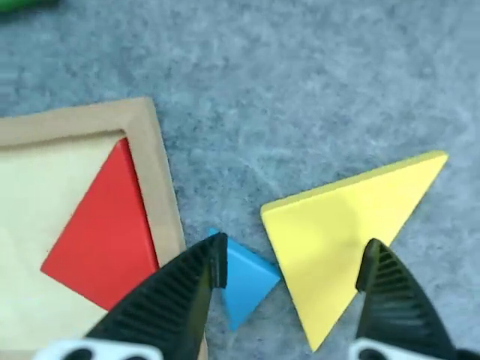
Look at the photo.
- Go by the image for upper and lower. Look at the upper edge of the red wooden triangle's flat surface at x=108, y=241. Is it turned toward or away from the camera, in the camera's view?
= Toward
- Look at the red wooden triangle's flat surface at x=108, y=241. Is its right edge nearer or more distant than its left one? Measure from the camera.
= Nearer
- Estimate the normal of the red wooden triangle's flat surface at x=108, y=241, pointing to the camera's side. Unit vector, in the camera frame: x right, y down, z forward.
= [-0.08, 0.31, -0.95]
